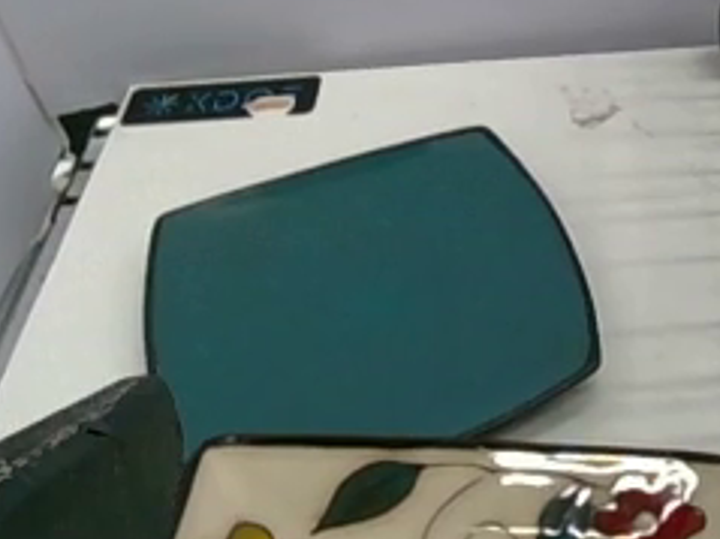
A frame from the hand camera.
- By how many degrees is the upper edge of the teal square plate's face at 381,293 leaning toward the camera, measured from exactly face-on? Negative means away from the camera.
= -44
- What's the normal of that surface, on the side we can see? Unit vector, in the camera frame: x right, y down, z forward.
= [-0.20, -0.69, -0.69]
